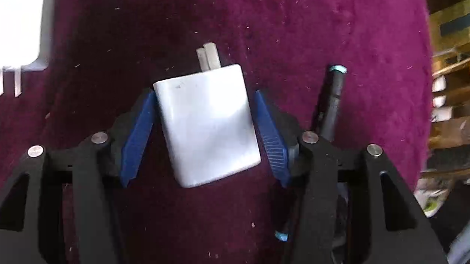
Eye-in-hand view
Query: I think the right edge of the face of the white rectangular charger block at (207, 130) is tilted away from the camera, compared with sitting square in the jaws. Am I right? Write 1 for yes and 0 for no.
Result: 1
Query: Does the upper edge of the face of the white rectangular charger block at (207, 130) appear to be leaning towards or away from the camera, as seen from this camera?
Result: towards the camera
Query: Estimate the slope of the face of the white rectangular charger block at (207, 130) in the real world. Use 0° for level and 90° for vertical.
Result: 5 degrees
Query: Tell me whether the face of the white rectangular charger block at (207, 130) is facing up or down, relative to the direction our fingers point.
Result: up
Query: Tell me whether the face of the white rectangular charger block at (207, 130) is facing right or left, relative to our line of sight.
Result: right
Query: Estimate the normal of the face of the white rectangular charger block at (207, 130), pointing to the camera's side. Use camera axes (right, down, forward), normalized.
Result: (0.38, 0.15, -0.91)
